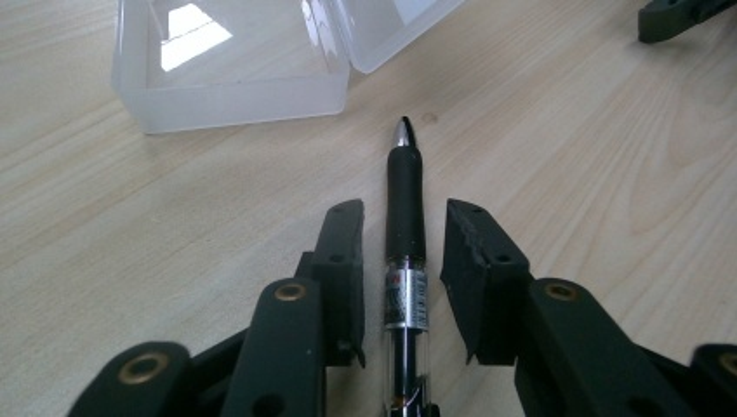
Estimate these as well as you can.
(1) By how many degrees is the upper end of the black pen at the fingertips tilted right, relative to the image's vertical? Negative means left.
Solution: -1
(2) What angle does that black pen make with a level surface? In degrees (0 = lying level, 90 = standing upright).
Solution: 0 degrees.
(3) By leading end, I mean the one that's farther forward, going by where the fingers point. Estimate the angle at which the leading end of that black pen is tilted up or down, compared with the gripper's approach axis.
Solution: 43 degrees up.
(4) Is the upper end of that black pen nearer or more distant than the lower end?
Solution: More distant.
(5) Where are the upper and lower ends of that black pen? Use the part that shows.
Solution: (403, 117) and (406, 416)
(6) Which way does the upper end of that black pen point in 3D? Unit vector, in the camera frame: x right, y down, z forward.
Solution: x=0.04, y=-0.87, z=0.49
